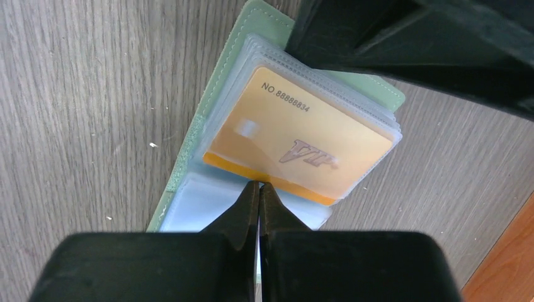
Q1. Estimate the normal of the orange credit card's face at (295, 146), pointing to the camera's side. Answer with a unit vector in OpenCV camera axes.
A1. [0.14, 0.56, -0.82]

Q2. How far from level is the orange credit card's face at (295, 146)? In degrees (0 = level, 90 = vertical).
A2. 12 degrees.

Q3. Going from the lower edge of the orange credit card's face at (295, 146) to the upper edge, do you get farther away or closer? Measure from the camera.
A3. Closer.

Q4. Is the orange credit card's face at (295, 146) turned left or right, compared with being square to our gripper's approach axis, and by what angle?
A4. Right by 7 degrees.

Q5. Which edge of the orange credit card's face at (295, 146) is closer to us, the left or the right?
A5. Left.

